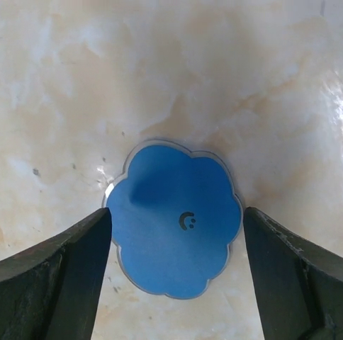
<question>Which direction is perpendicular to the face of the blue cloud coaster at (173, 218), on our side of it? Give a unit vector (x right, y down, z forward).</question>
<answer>[-0.27, 0.25, -0.93]</answer>
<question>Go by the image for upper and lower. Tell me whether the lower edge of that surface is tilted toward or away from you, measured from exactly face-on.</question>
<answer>away</answer>
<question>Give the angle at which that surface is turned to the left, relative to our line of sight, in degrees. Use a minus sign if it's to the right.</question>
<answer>17</answer>
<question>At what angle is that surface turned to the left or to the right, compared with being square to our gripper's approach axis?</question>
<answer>left by 17 deg</answer>
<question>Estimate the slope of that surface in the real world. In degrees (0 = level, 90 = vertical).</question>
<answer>1 deg</answer>
